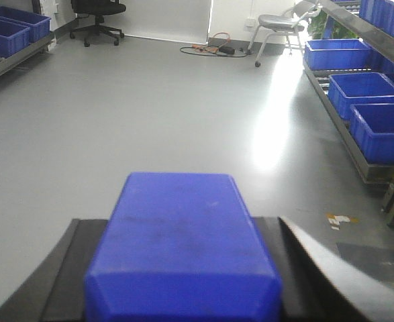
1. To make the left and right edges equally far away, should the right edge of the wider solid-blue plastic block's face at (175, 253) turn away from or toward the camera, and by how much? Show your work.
Normal (right, down, forward): [0.03, -0.92, -0.39]
Result: 0°
